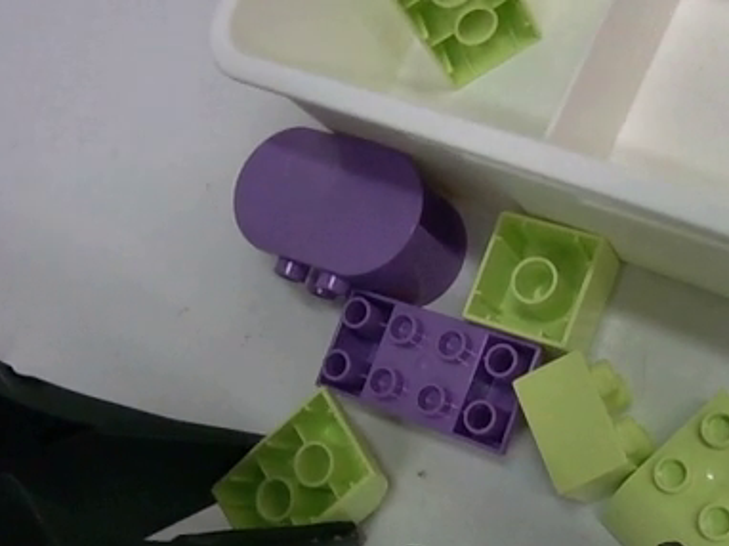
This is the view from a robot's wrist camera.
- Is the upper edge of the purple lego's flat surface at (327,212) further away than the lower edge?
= yes
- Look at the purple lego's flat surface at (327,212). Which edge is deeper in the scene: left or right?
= left
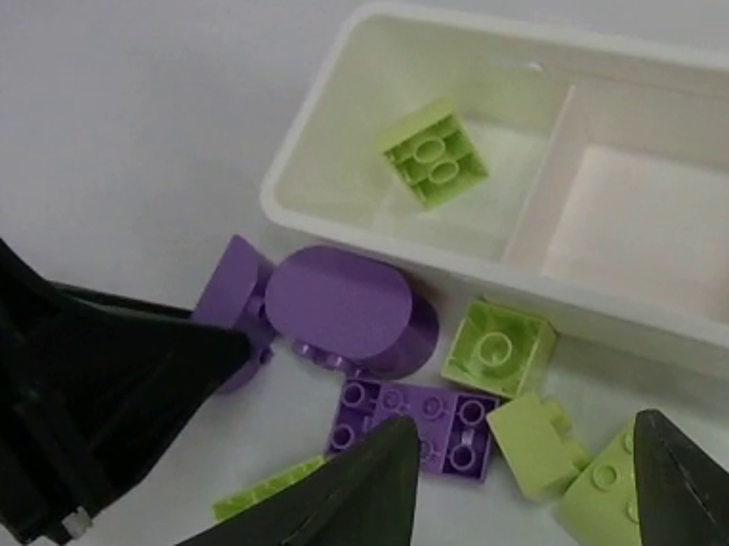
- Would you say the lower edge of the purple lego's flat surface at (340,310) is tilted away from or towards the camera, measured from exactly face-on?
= towards
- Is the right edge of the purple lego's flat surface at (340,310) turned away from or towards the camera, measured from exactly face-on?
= towards
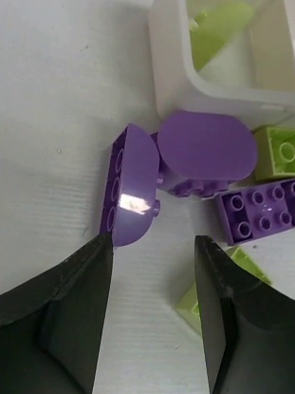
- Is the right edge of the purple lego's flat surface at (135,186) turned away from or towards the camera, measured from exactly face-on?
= away
